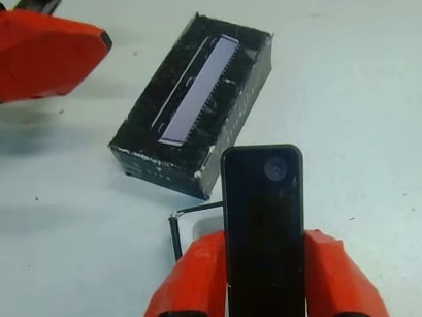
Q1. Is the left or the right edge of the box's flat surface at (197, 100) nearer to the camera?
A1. the right edge

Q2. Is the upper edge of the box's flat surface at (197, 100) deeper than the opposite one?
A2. yes

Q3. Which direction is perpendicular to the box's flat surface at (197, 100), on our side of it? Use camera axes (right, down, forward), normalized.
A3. (-0.12, -0.58, -0.81)

